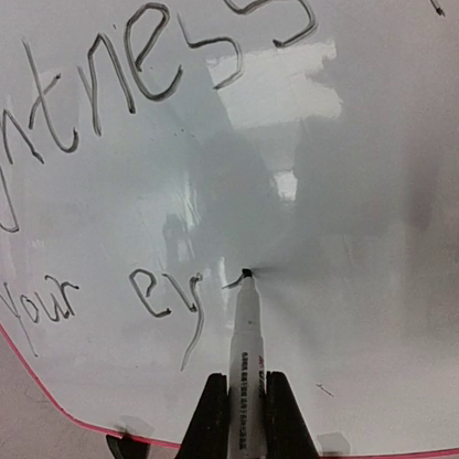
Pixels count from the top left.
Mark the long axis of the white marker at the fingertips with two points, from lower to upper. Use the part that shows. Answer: 247,458 and 248,270
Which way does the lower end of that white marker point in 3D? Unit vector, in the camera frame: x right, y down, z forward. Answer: [-0.05, 0.32, -0.95]
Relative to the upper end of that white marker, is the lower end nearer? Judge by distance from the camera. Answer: Yes
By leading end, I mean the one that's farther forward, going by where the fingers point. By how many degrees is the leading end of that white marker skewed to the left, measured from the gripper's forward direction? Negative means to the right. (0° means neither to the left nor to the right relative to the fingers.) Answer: 0
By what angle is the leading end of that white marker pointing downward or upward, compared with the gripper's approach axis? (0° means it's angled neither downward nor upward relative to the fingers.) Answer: 13 deg down
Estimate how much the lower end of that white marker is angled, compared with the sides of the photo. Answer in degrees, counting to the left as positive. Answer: 0
